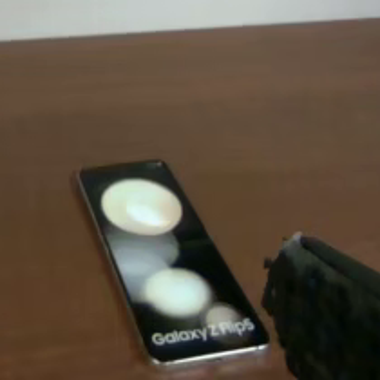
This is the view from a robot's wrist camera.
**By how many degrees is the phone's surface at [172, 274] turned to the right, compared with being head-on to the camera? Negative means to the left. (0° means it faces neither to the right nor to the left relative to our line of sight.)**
10

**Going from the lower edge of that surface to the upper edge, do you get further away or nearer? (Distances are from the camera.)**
Further away.

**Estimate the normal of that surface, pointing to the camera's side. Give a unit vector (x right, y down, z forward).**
(0.14, -0.76, -0.64)

